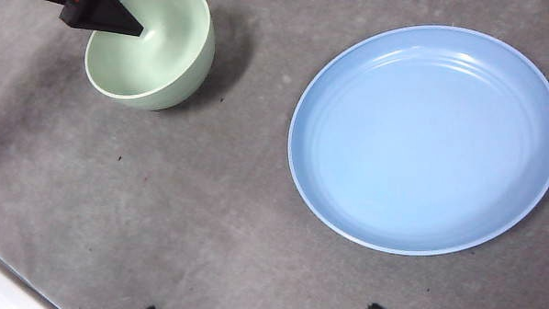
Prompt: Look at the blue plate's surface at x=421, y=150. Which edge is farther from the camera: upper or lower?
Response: Upper

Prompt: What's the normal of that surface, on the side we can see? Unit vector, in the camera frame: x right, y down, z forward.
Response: (-0.27, -0.47, -0.84)

